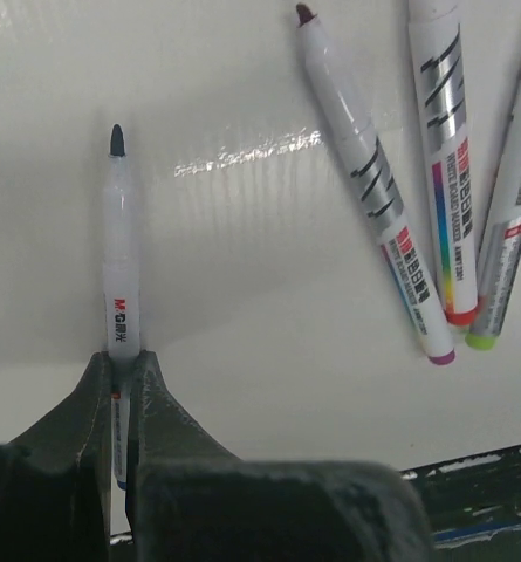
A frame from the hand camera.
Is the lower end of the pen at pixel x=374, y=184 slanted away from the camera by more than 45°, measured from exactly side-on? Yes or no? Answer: No.
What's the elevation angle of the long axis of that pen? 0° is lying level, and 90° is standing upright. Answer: 4°.
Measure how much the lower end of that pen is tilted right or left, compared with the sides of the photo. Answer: 22° right.
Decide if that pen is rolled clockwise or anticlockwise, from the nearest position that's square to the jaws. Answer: Anticlockwise.
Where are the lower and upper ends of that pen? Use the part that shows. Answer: x=445, y=364 and x=300, y=3
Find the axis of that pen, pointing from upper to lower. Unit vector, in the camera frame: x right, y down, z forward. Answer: x=0.43, y=0.71, z=0.56
